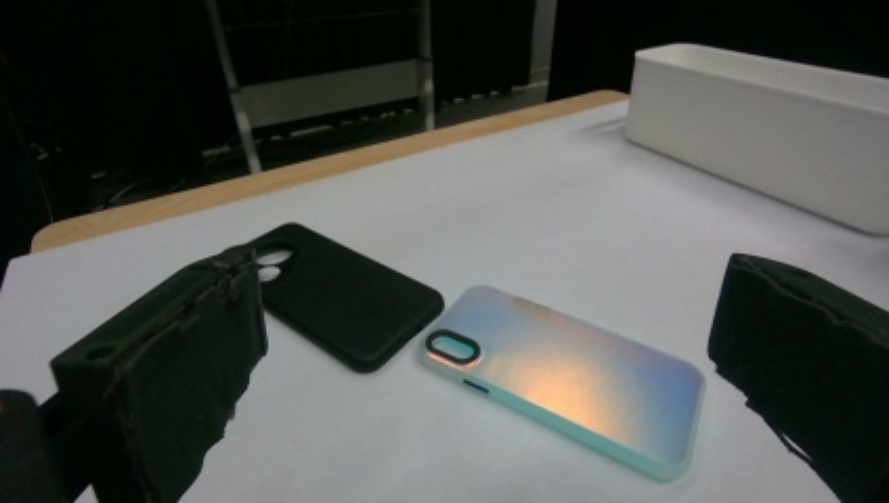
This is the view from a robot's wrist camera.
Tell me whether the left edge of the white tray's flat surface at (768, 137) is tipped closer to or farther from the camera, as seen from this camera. Farther from the camera.
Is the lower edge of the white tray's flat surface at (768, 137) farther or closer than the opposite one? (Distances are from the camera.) Farther.
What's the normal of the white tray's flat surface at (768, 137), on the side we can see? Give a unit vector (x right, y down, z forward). [-0.85, 0.38, -0.38]
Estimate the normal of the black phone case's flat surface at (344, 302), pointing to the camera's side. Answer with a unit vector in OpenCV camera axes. [-0.01, -0.81, -0.59]
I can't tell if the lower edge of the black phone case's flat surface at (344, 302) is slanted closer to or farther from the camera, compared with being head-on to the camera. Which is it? Closer to the camera.
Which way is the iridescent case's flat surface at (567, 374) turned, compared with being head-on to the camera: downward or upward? Upward.
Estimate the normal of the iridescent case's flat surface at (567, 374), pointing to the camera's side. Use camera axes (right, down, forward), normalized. [-0.01, -0.82, -0.57]
